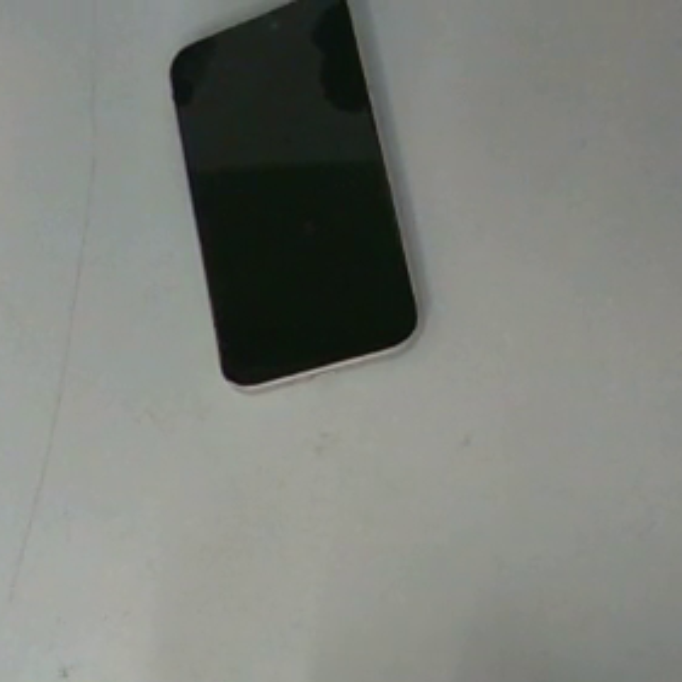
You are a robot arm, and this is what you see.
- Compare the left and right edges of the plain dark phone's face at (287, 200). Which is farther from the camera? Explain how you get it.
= Normal (right, down, forward): (-0.16, -0.35, -0.92)
Result: the left edge
